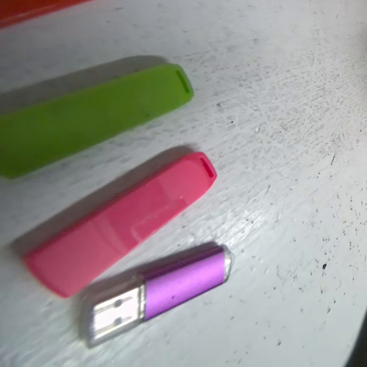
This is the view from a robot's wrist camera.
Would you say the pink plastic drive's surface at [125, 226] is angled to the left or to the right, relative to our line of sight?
right
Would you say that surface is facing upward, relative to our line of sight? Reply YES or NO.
NO
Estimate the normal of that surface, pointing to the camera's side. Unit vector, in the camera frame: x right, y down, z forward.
(0.39, 0.12, -0.91)
